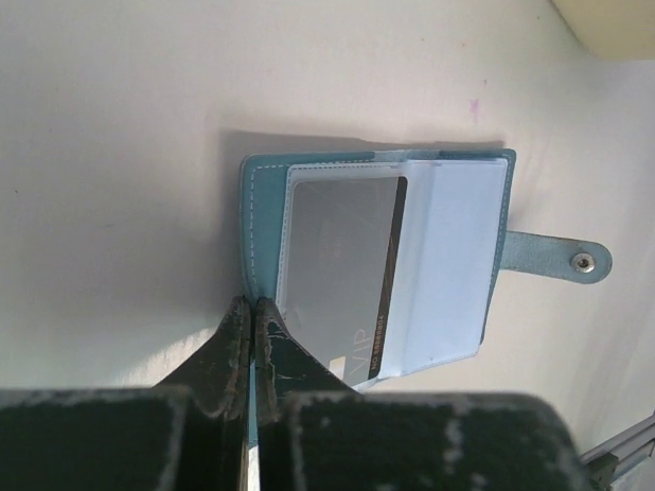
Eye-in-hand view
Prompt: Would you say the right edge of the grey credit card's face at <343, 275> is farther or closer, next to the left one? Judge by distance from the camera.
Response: Farther

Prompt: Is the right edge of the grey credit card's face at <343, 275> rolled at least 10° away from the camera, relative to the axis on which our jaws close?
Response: Yep

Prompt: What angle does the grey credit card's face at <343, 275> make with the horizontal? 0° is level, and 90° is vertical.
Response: 2°

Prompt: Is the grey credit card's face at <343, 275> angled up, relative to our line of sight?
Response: Nope

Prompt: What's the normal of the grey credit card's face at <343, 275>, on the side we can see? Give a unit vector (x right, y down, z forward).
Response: (0.66, 0.22, -0.72)

